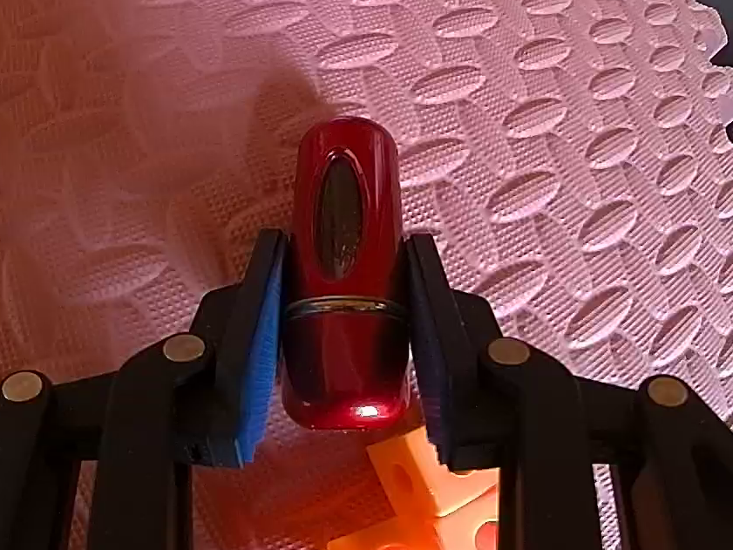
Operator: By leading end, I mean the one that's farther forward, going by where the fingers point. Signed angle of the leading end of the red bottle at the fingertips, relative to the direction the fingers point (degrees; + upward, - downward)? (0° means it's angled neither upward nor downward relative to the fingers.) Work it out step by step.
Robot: Ends: upper x=352, y=117; lower x=341, y=429
Axis, lower to upper (right, down, forward): [0.02, -0.96, 0.30]
Fingers: [-0.04, -0.54, 0.84]
Result: 40
